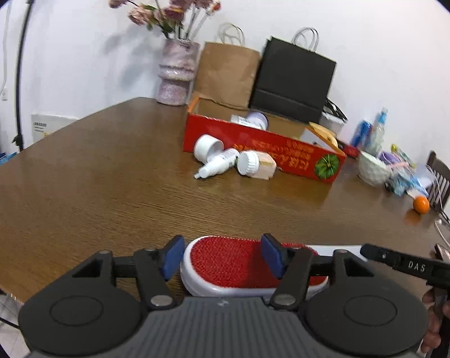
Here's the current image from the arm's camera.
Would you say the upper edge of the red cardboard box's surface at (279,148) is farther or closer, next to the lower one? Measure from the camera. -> closer
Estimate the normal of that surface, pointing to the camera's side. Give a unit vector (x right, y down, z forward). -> (0.04, 0.52, -0.85)
